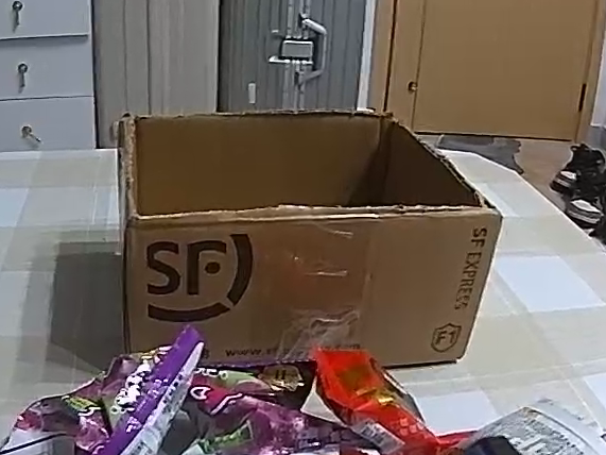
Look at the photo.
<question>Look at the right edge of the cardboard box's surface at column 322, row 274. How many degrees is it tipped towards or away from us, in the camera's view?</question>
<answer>Away by 18 degrees</answer>
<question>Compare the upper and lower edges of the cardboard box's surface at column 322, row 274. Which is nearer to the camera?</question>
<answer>Upper</answer>
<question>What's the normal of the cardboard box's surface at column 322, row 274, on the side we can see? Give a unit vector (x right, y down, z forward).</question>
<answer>(0.24, 0.44, -0.87)</answer>
